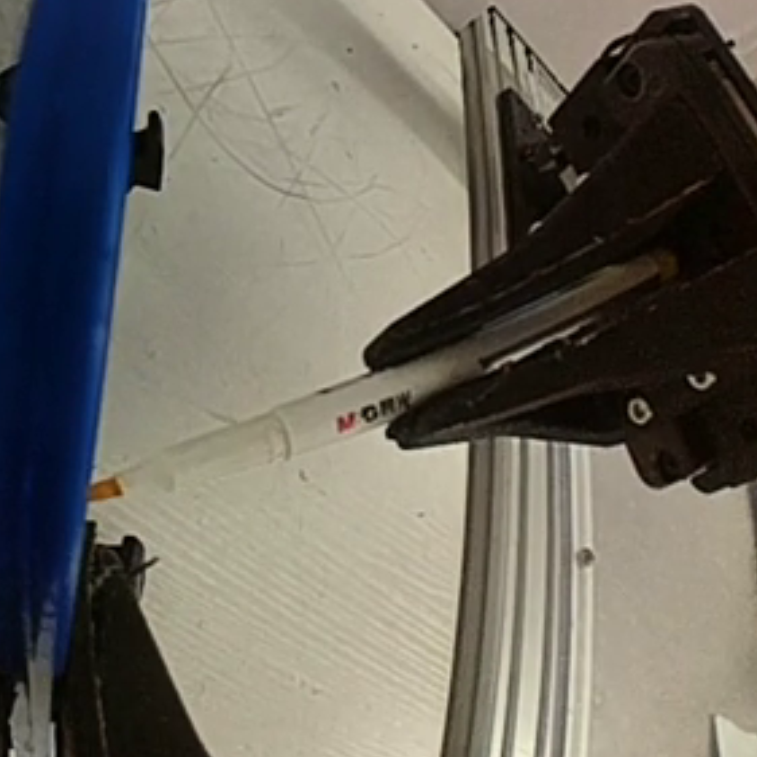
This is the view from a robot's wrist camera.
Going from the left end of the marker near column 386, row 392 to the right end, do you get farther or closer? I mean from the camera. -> farther
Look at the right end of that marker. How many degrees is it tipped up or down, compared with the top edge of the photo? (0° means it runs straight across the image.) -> 23 deg up
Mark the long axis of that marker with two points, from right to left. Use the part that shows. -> column 671, row 255 and column 90, row 500
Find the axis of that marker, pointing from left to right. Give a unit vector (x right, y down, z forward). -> (0.88, -0.35, 0.34)
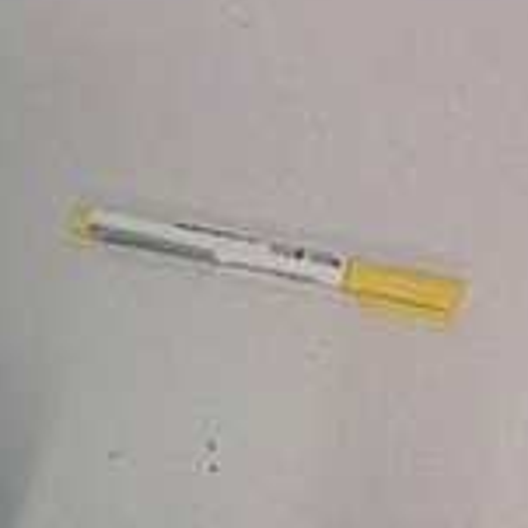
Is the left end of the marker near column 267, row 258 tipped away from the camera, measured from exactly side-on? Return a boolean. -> true
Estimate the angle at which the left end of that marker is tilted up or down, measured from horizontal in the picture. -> 13 deg up
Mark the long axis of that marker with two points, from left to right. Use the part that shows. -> column 71, row 218 and column 462, row 305
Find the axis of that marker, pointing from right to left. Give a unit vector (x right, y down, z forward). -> (-0.96, -0.19, 0.19)
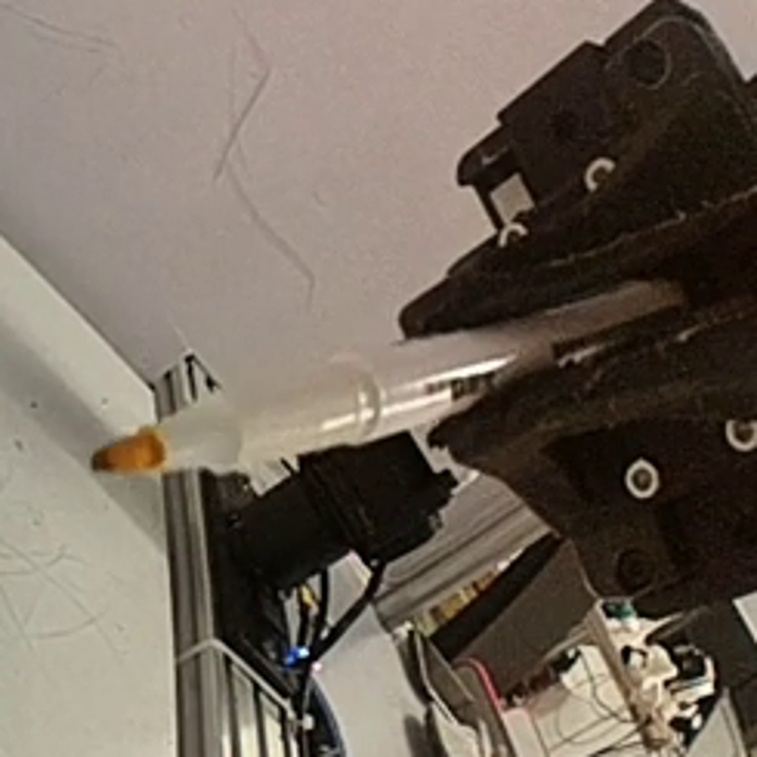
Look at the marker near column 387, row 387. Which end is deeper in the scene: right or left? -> the right end
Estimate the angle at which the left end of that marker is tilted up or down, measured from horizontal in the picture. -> 18 deg down
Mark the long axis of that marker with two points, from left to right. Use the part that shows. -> column 96, row 474 and column 678, row 291
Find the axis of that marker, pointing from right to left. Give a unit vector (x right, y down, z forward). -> (-0.67, 0.20, -0.71)
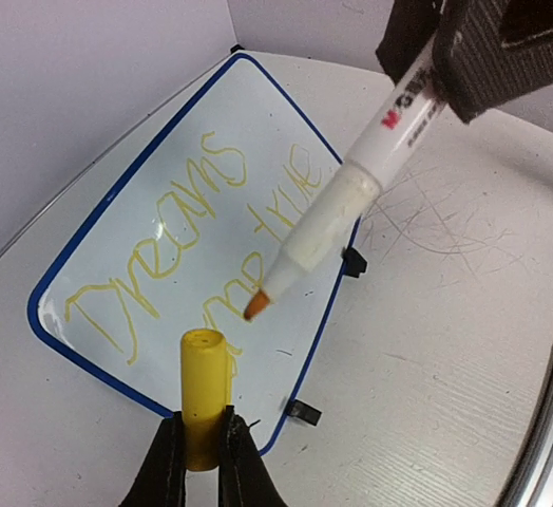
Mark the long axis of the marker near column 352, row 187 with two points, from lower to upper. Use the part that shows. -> column 247, row 320 and column 448, row 47
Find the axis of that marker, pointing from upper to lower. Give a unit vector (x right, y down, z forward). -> (-0.60, 0.77, 0.21)
